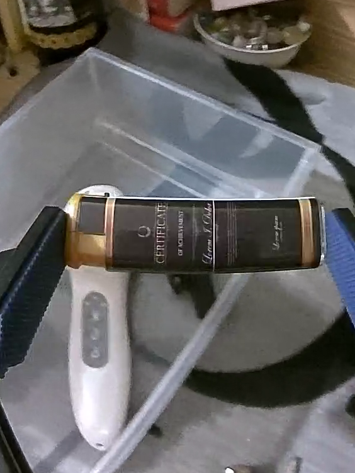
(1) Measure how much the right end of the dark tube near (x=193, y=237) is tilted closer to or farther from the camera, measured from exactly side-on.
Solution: Farther by 3 degrees
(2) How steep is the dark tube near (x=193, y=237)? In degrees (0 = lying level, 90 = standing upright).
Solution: 3 degrees
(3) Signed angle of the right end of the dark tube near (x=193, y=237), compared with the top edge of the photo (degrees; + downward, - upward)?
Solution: 2
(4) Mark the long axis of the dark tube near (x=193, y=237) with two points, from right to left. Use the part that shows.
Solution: (x=325, y=237) and (x=63, y=228)
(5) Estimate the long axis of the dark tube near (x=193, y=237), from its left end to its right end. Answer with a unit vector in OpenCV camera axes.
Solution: x=1.00, y=0.04, z=0.00
